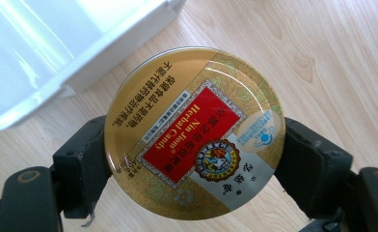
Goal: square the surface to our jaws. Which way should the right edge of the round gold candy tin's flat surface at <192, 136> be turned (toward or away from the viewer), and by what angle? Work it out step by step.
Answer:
Normal (right, down, forward): x=0.10, y=0.18, z=-0.98
Line between the fingertips: x=1.00, y=0.01, z=0.08
Result: Turn it 1 deg toward the viewer
